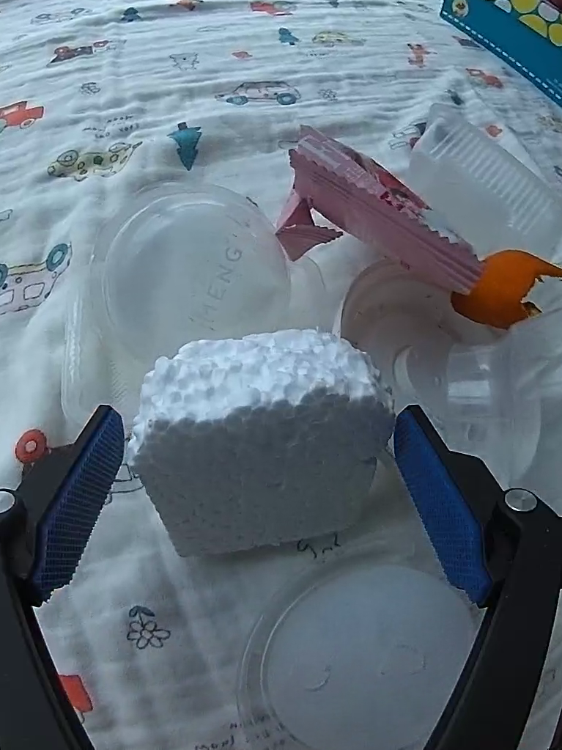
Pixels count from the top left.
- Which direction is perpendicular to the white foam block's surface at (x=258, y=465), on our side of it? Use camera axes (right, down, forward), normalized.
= [0.25, 0.62, -0.74]
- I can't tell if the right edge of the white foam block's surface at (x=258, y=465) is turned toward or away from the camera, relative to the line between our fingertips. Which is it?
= Away from the camera.
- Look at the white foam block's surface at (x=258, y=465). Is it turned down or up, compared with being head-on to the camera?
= Down.
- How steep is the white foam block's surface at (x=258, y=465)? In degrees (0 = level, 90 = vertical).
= 61°.
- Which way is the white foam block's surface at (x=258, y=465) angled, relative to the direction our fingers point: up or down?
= Down.
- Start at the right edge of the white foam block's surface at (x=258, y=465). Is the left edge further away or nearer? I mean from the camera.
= Nearer.
